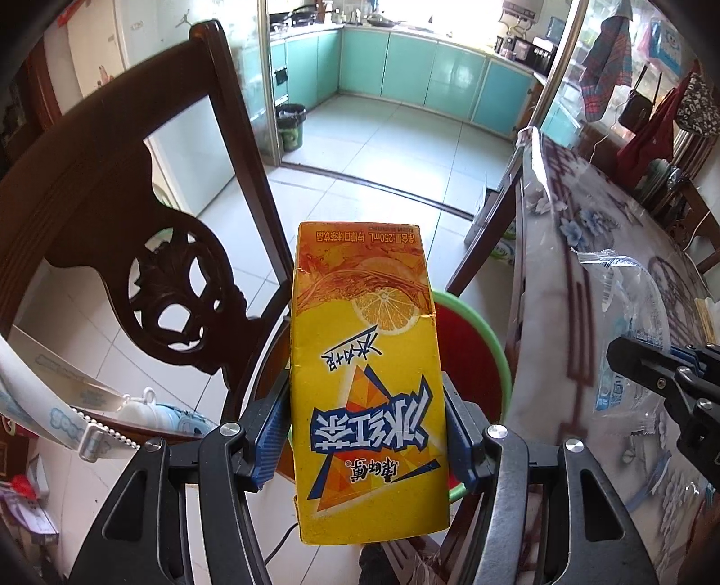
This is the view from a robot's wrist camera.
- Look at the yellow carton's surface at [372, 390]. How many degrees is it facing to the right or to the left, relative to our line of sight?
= 8° to the right
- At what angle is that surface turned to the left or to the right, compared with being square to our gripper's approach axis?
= 6° to the right
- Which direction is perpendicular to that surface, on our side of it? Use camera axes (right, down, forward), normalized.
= (0.09, -0.43, -0.90)
